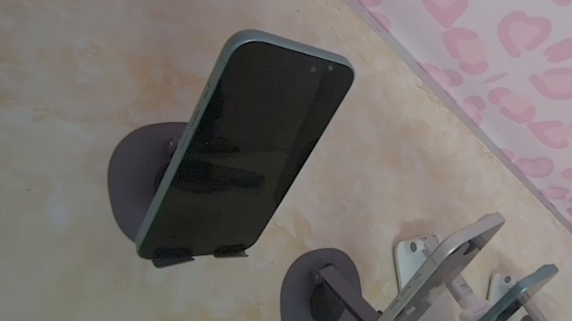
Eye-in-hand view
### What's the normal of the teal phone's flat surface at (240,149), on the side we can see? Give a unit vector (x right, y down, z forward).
[0.32, 0.71, -0.63]

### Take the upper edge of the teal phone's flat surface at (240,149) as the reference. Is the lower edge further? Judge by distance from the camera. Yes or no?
Yes.

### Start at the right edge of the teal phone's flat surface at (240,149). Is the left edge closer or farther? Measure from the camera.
Closer.

